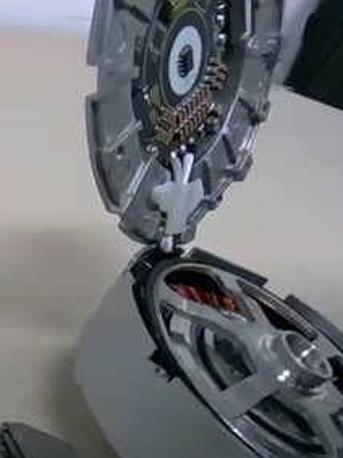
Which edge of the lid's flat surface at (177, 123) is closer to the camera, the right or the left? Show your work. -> Normal (right, down, forward): (0.53, 0.24, -0.81)
Result: Left.
